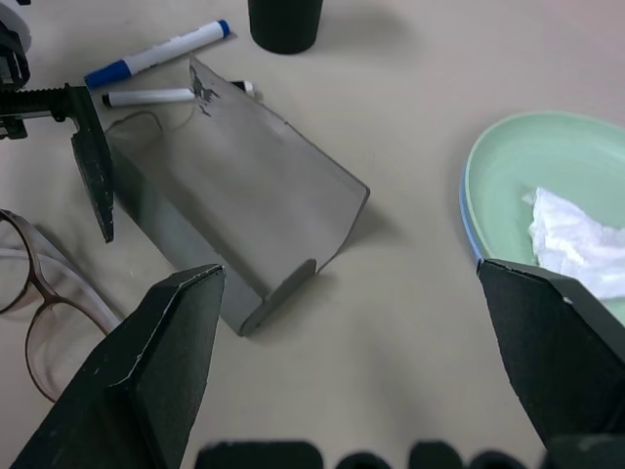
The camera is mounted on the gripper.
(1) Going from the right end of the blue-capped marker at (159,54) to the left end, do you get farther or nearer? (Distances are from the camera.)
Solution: nearer
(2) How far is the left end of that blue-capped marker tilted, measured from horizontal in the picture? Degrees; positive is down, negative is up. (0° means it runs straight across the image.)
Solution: 23
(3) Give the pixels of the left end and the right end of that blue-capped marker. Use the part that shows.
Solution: (87,84) and (228,25)
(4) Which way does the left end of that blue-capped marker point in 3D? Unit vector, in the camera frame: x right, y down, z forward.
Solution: (-0.75, 0.54, -0.38)
